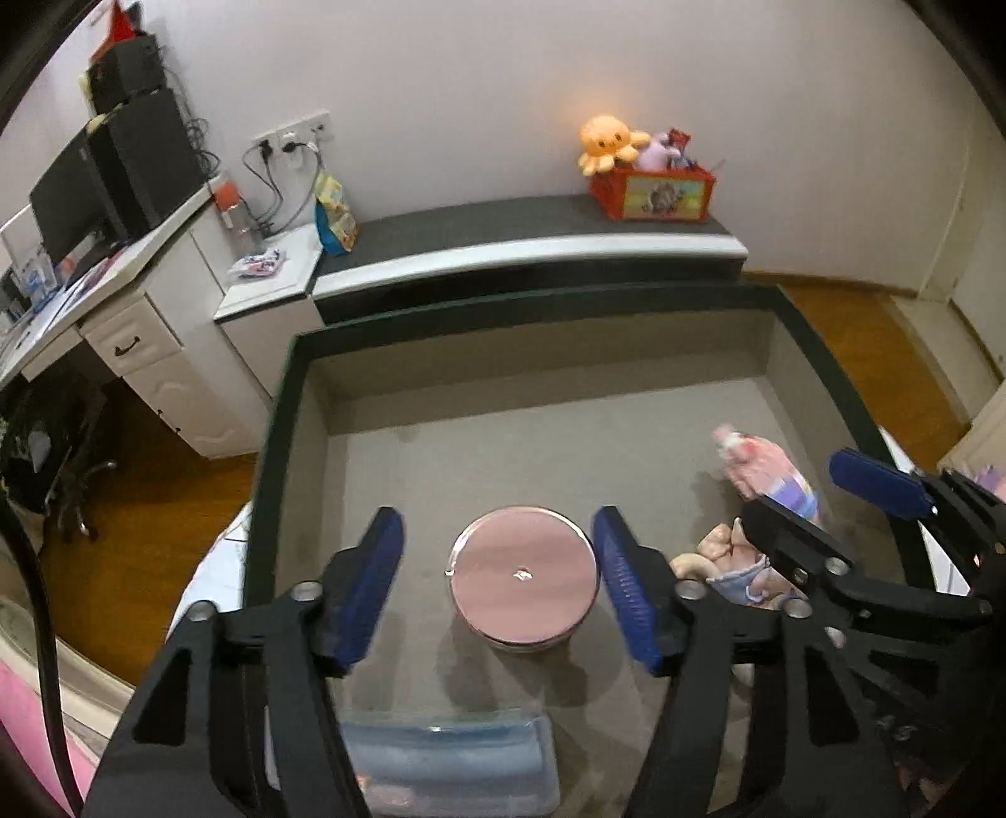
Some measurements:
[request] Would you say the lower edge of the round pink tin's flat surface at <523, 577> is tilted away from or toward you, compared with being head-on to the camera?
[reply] Toward
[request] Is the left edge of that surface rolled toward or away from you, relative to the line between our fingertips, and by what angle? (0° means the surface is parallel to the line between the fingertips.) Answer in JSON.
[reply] {"direction": "away", "degrees": 6}
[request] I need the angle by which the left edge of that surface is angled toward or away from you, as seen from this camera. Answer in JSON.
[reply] {"direction": "away", "degrees": 1}
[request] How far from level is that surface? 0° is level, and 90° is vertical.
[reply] 1 degree
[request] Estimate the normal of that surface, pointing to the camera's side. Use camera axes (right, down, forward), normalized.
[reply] [-0.07, -0.59, -0.80]
